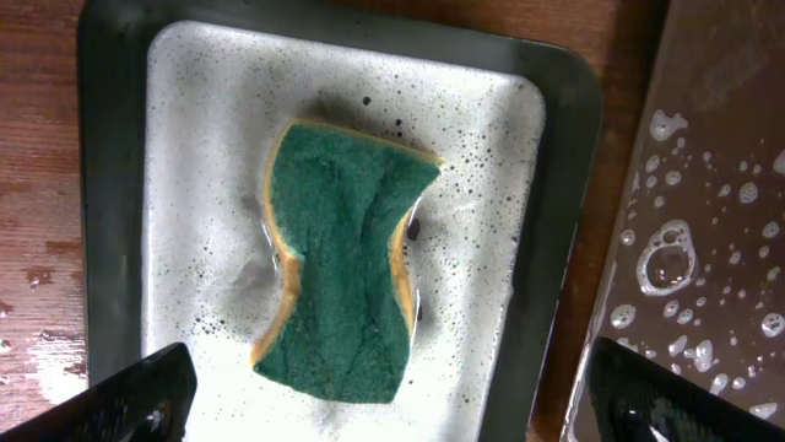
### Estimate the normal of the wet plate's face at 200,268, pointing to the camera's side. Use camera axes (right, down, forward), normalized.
x=0.13, y=0.20, z=-0.97

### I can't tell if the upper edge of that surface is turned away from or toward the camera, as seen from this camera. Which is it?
toward

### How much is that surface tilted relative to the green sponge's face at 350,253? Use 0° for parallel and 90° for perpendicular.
5°

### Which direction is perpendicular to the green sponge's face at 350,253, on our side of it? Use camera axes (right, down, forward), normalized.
x=0.21, y=0.14, z=-0.97

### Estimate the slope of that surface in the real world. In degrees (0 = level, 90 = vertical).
5°

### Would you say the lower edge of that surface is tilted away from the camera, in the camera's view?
yes

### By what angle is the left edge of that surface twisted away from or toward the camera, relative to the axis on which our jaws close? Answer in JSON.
{"direction": "toward", "degrees": 12}

